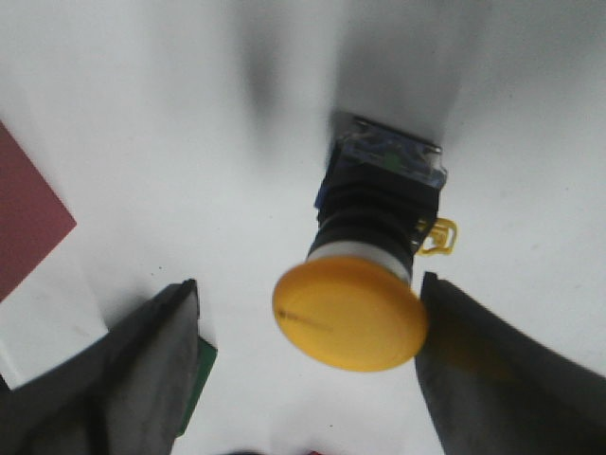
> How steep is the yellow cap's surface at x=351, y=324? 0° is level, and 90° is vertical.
2°
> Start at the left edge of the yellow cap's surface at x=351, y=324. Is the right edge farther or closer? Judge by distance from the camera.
closer
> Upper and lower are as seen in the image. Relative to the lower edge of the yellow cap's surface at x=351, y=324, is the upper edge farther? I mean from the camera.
no
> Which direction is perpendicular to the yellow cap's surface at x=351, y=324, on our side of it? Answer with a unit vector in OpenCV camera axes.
[-0.25, 0.58, -0.78]
